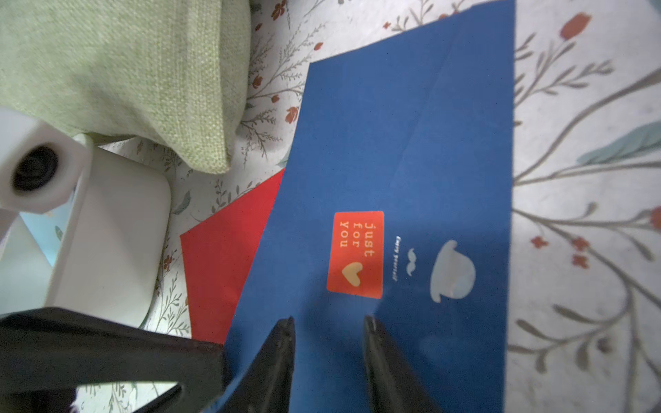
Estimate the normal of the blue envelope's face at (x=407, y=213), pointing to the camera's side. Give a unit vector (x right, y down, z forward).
[-0.47, -0.22, -0.85]
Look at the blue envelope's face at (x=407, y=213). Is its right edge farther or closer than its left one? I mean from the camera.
Closer
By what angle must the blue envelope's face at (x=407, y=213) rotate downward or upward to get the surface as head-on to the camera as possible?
Turn it down by 11°
